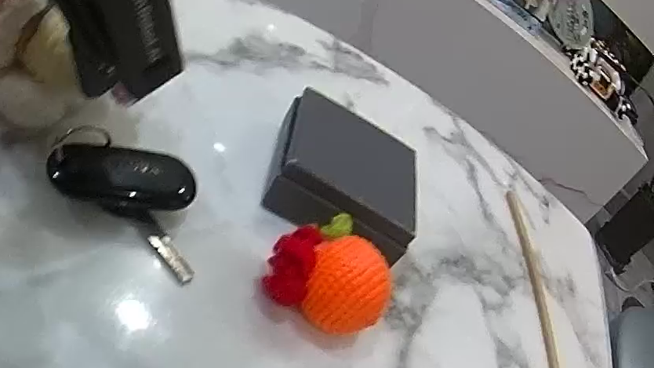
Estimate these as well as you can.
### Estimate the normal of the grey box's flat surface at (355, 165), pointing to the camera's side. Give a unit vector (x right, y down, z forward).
[0.48, -0.64, -0.60]

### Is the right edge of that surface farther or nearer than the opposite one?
farther

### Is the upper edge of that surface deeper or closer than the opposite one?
deeper

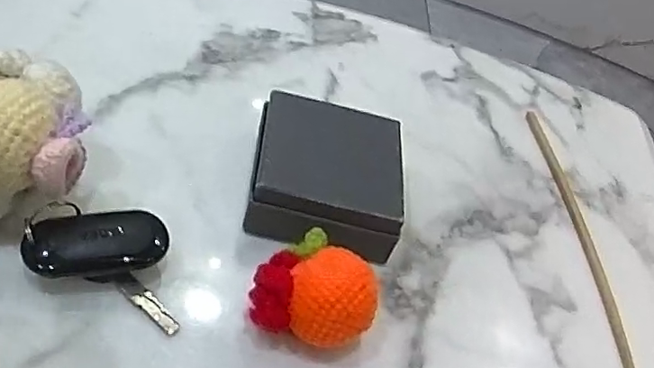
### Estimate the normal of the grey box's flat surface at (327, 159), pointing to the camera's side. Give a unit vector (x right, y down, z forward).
[0.26, -0.66, -0.70]

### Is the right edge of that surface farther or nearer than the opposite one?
farther

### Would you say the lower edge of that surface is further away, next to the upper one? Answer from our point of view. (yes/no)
no

